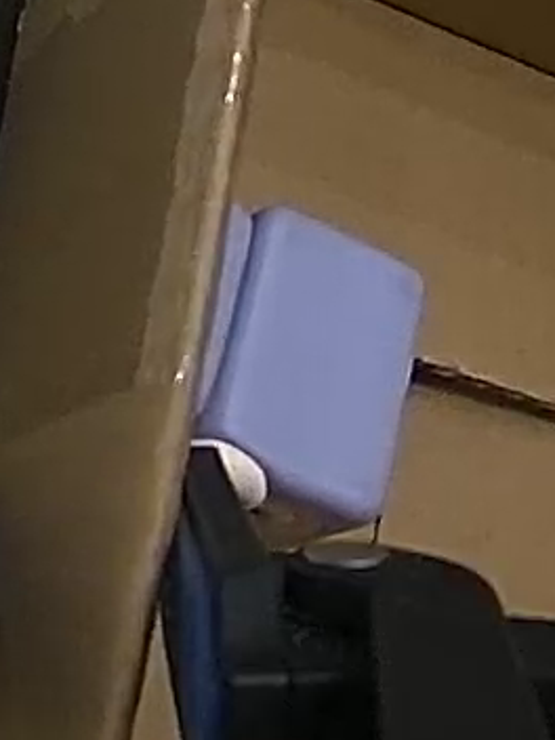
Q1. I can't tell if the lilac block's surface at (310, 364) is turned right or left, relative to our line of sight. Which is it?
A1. right

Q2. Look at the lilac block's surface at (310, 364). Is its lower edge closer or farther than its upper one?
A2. closer

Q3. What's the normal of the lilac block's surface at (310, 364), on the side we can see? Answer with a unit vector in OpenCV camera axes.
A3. (0.47, -0.22, -0.85)

